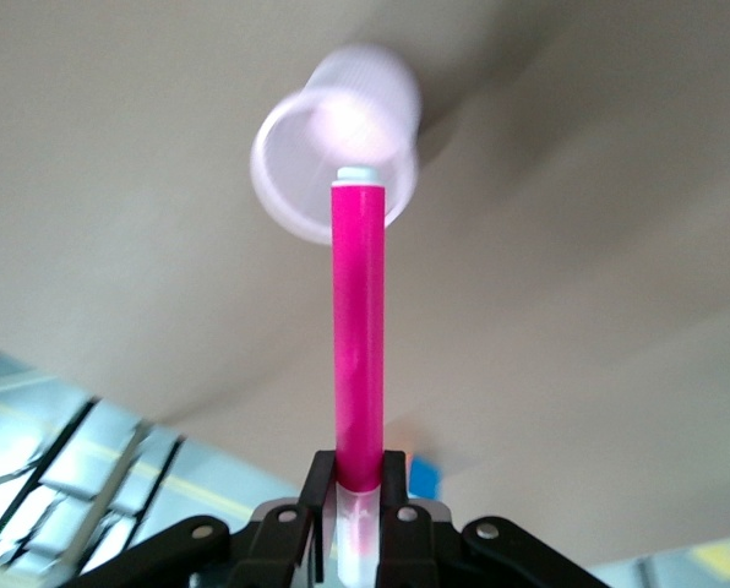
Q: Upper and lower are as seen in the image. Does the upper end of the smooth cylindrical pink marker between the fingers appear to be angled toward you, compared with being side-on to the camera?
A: Yes.
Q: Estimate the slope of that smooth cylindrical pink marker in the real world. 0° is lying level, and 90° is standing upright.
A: 25 degrees.
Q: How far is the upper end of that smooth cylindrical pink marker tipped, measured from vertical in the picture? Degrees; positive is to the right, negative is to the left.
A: -1
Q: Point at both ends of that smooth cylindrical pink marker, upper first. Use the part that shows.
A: (356,167) and (361,491)
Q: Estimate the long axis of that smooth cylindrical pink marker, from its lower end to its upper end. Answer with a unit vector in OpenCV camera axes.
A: [-0.01, -0.96, -0.28]
